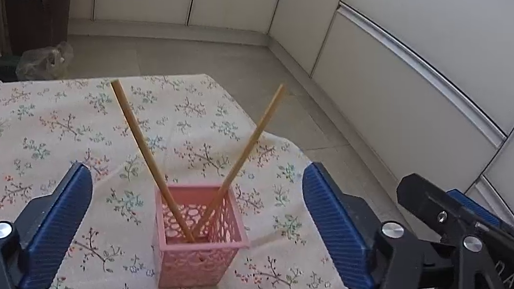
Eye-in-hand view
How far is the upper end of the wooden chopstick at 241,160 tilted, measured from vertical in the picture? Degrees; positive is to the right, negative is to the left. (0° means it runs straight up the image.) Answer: 31
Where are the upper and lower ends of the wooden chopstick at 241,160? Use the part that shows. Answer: 284,85 and 194,233
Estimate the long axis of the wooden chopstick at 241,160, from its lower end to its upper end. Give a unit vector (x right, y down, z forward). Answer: x=0.50, y=-0.86, z=0.01
